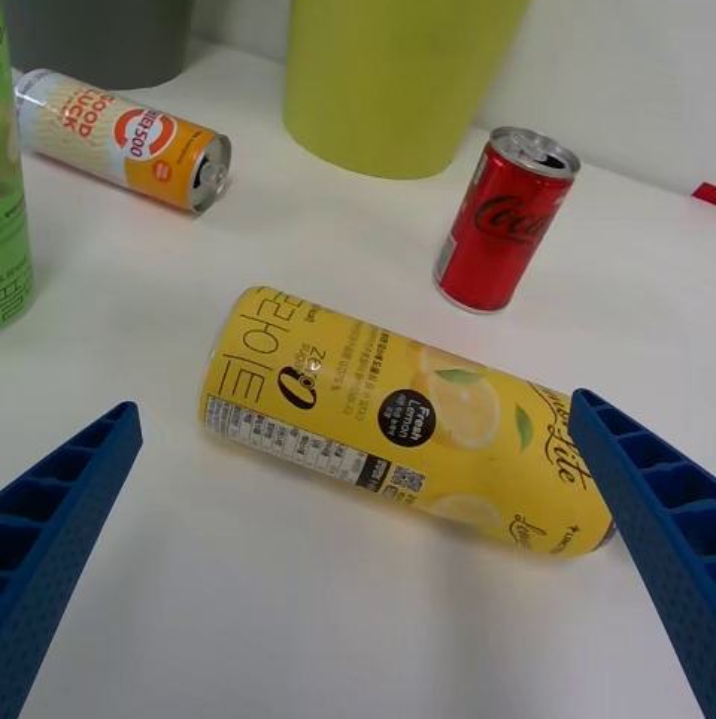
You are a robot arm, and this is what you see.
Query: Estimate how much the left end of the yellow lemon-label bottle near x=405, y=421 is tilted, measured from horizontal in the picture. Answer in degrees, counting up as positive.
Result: 23
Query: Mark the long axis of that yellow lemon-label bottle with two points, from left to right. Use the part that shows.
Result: x=218, y=341 and x=616, y=512
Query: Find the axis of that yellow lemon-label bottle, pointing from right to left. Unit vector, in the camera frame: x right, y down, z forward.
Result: (-0.92, -0.39, -0.01)
